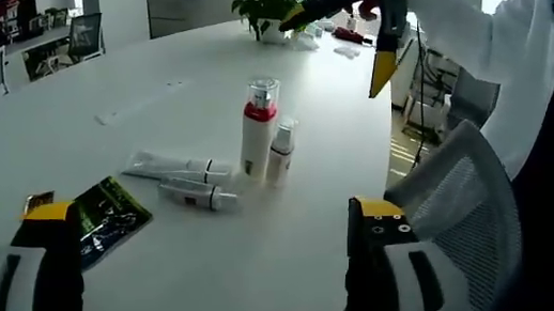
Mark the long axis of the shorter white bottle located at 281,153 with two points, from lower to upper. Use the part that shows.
273,185 and 287,120
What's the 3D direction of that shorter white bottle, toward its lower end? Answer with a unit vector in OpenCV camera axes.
(-0.14, 0.76, 0.64)
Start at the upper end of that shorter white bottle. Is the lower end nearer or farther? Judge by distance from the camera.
Farther.
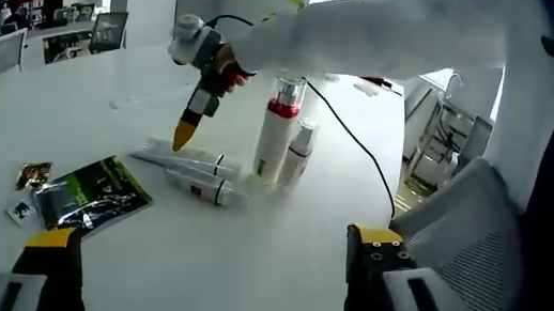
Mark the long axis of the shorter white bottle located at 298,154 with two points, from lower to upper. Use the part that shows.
284,188 and 311,120
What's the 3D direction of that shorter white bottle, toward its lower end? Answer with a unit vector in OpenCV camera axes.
(-0.27, 0.81, 0.52)
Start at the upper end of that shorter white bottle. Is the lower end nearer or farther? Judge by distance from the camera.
Farther.
